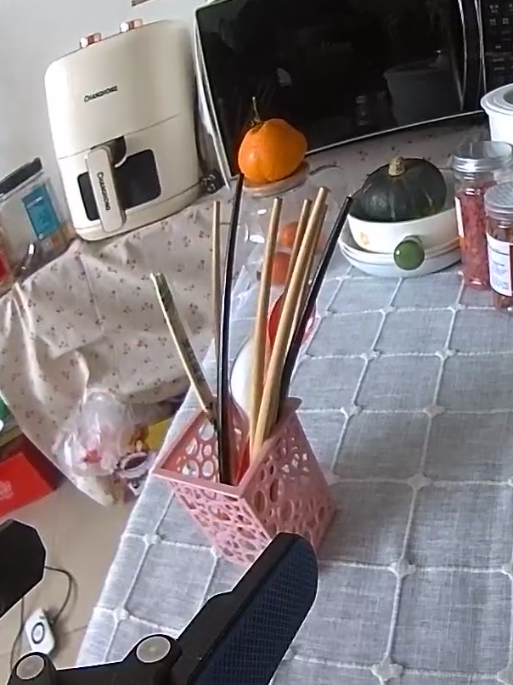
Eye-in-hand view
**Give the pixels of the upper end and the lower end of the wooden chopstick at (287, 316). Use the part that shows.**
(324, 188) and (261, 447)

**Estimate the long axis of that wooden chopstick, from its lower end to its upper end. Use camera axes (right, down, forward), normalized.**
x=0.21, y=-0.96, z=-0.19

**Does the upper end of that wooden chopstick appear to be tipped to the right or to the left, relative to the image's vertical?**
right

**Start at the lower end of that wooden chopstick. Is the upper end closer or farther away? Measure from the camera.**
closer

